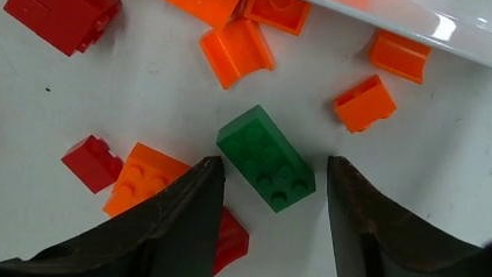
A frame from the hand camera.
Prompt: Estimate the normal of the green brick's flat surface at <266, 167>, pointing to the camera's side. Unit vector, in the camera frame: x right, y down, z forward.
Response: (-0.04, 0.41, -0.91)

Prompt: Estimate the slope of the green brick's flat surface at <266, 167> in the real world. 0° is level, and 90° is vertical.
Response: 8°

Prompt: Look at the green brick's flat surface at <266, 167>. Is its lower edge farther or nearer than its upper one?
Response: farther

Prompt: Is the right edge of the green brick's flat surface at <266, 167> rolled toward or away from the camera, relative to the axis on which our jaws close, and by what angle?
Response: away by 3°

